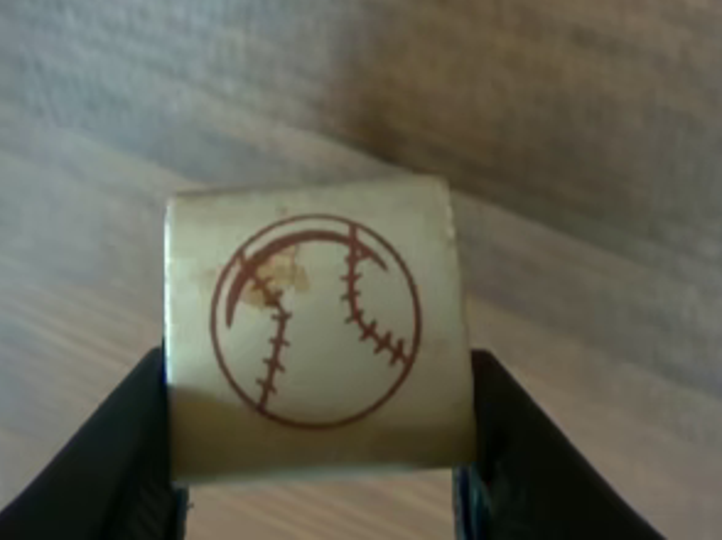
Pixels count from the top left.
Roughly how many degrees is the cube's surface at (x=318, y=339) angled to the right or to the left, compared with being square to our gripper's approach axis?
to the left by 1 degree
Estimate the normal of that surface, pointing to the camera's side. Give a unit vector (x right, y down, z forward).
(0.02, -0.03, -1.00)
